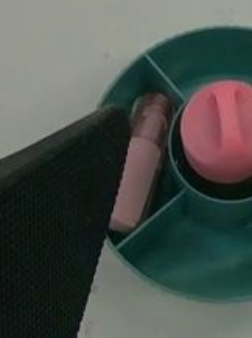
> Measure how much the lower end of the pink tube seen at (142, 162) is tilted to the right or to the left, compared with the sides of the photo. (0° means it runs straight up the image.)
12 deg left
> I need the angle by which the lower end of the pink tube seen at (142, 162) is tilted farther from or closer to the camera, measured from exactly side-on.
25 deg closer
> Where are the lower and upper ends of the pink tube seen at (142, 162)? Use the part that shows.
(127, 234) and (156, 93)
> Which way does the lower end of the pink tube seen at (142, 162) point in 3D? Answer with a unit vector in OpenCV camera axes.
x=-0.17, y=0.90, z=-0.41
